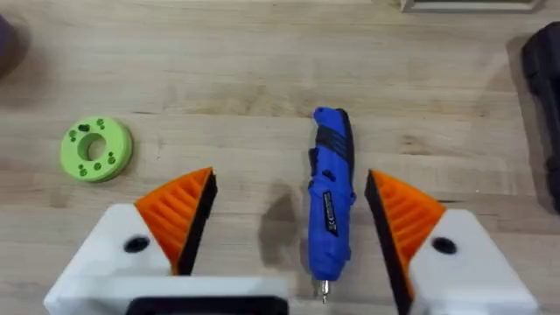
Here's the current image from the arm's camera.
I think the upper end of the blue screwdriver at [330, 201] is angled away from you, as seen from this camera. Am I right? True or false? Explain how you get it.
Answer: Ends: upper [335, 108]; lower [325, 303]
Axis, lower to upper (right, down, forward): [0.09, -0.96, 0.27]
Result: True
